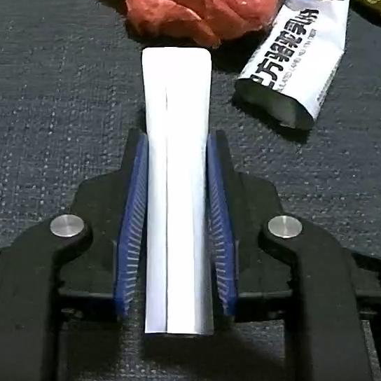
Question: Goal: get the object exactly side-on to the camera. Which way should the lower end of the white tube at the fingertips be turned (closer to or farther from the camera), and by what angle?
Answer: Turn it 25 degrees farther from the camera.

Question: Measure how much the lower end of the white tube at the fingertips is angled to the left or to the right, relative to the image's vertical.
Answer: 0 degrees.

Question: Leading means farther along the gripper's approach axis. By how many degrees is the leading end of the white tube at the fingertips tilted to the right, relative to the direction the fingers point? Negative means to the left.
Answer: 0

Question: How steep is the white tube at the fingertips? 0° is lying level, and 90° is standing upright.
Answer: 1 degree.

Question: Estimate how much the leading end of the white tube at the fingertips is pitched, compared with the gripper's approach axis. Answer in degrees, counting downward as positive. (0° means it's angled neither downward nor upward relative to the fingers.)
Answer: -32

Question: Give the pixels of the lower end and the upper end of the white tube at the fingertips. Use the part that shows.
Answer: column 178, row 335 and column 176, row 47

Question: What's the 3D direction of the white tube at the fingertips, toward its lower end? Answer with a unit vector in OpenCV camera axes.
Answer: x=0.02, y=0.92, z=-0.38

